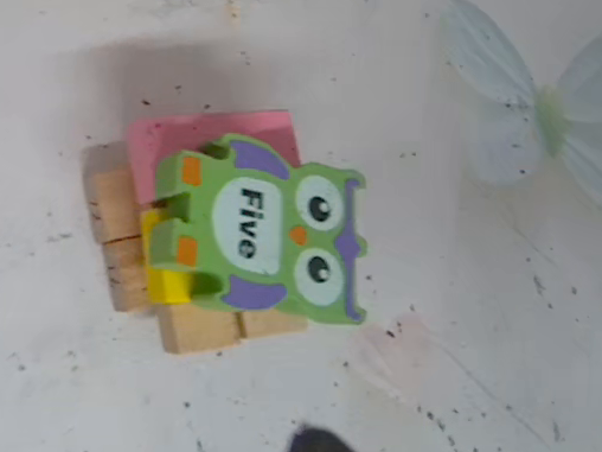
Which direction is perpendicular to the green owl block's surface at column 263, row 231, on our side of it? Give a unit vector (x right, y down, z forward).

[0.55, -0.12, -0.83]

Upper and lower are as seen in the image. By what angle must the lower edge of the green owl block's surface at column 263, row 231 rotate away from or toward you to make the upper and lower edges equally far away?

turn it 7° away from me

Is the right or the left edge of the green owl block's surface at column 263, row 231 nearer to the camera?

the left edge

